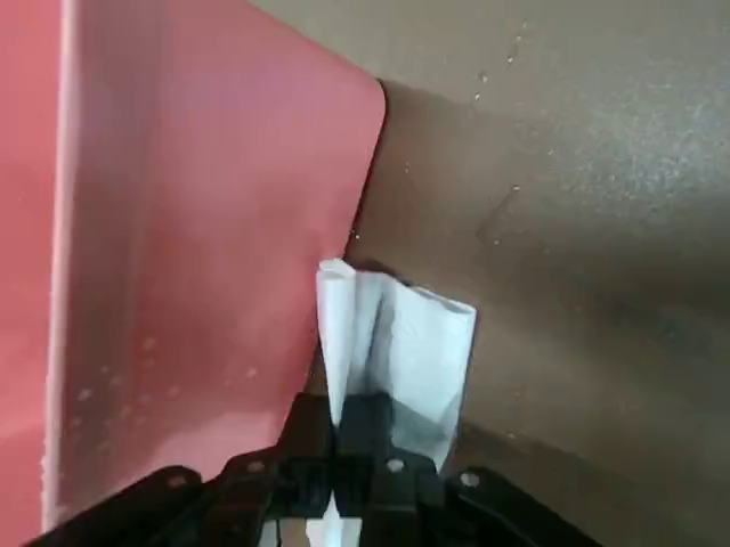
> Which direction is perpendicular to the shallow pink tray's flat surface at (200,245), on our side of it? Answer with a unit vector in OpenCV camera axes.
(0.79, 0.41, -0.45)
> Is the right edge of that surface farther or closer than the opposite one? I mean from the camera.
Farther
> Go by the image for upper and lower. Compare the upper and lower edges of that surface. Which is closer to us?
The upper edge
